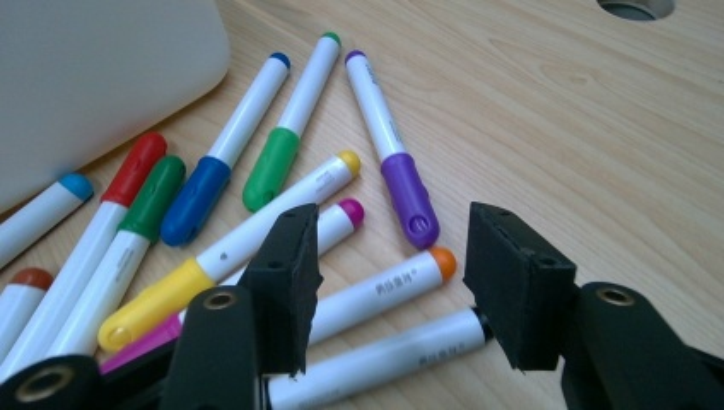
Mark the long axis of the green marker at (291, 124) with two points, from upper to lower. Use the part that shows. (333, 33) and (252, 211)
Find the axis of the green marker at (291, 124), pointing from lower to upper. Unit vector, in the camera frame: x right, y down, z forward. [0.23, -0.83, 0.50]
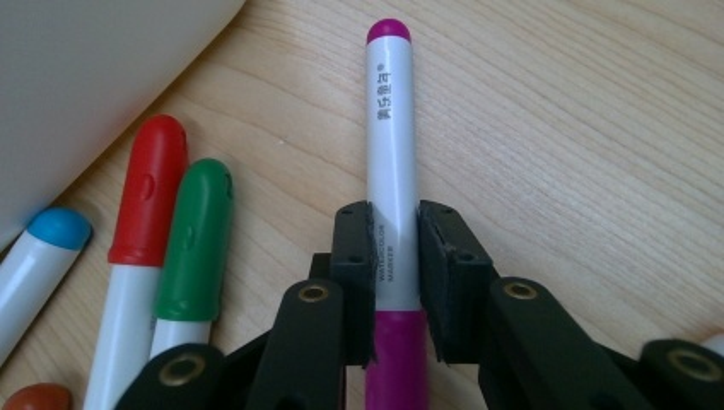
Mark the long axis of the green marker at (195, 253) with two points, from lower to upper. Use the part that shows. (178, 356) and (211, 159)
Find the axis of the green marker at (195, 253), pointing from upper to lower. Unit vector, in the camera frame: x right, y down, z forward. [-0.08, 0.98, -0.19]
